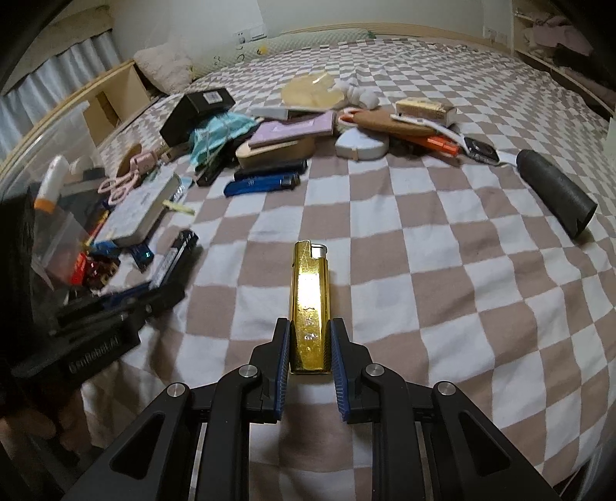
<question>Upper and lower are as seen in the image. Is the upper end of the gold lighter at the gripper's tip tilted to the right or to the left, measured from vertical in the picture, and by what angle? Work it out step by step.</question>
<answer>Ends: upper [309, 239]; lower [310, 374]
Result: 0 degrees</answer>
